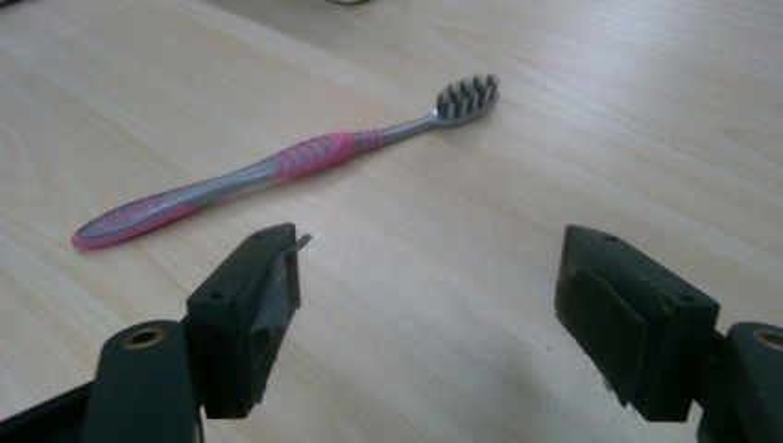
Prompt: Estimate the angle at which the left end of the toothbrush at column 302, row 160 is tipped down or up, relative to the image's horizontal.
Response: down by 18°

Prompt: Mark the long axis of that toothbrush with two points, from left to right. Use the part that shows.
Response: column 70, row 237 and column 501, row 96

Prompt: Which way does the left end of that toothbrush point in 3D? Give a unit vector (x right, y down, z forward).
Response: (-0.93, 0.34, -0.16)

